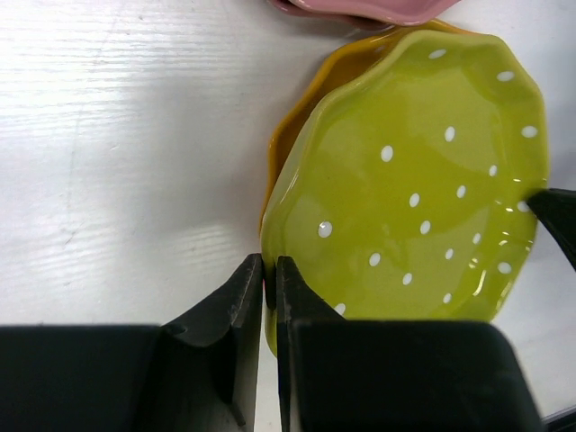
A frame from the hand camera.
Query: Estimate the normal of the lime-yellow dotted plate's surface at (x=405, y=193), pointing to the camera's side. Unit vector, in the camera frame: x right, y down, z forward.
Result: x=0.39, y=0.24, z=-0.89
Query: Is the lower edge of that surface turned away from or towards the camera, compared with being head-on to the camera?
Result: Away from the camera.
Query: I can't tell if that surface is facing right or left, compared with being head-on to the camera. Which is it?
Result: Right.
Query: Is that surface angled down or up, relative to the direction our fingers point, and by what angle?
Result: 35° up.
